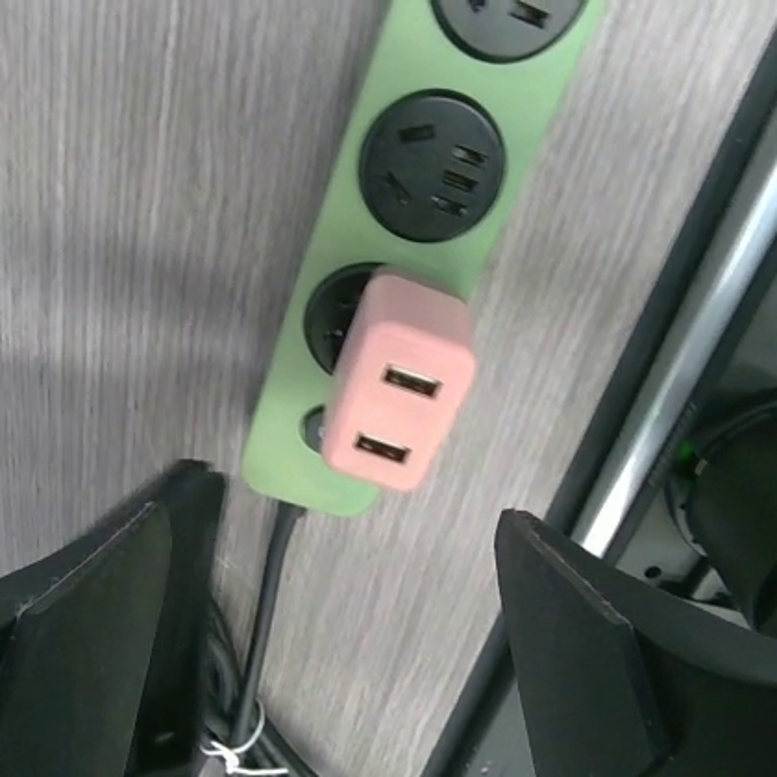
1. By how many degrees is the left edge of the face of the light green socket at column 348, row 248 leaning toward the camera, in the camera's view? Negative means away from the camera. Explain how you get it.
Normal (right, down, forward): [0.00, 0.45, -0.89]
Result: -3
